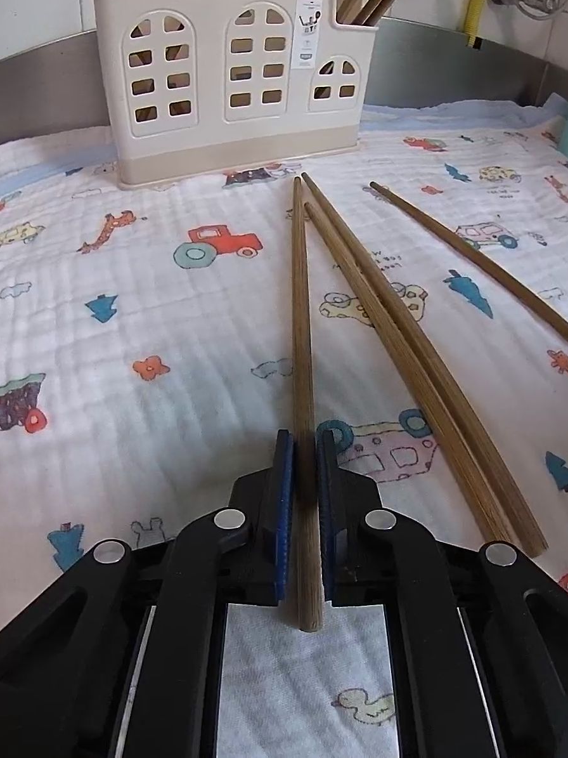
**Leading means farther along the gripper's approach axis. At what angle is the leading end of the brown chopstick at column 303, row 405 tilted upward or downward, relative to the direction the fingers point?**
37 degrees up

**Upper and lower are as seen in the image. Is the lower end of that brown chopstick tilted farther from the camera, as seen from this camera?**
Nope

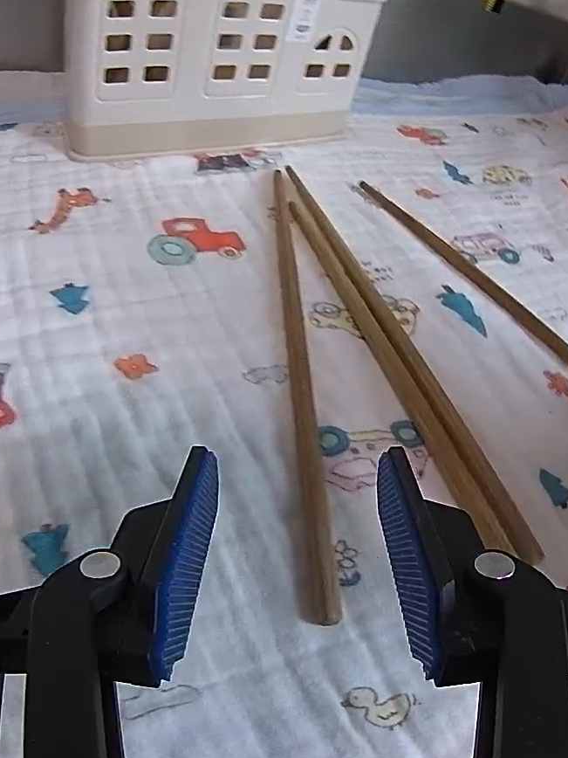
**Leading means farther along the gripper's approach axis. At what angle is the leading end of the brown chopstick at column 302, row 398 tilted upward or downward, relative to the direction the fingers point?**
31 degrees up

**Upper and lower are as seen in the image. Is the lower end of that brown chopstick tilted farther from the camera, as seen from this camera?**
Nope

